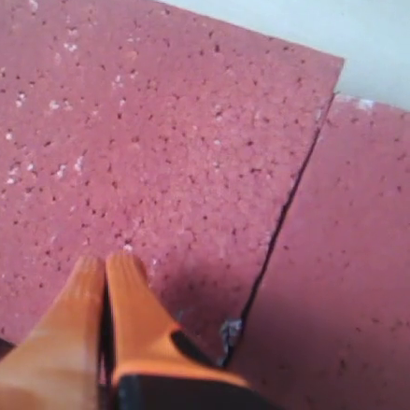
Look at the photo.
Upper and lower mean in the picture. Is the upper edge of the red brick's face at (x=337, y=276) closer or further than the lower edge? closer
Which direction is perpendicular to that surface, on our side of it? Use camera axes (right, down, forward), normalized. x=0.03, y=0.07, z=-1.00
